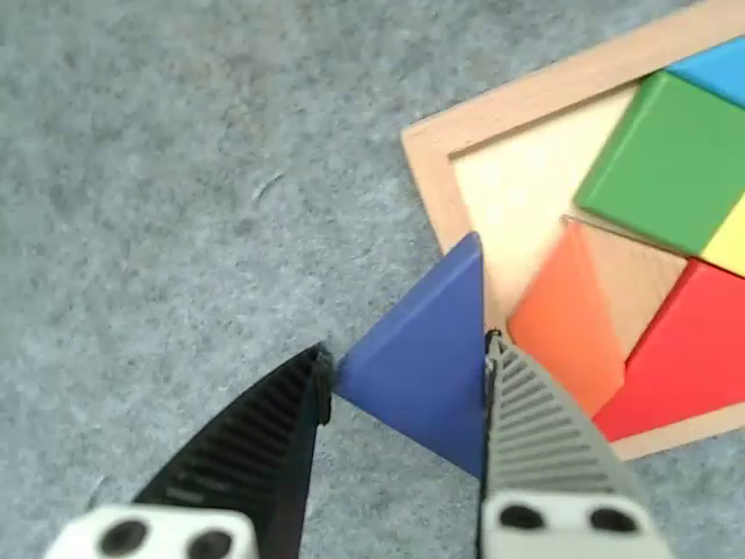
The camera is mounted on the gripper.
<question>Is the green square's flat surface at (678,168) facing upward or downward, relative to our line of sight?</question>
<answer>down</answer>
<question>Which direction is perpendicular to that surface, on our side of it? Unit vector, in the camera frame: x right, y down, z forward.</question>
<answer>[-0.03, 0.37, -0.93]</answer>
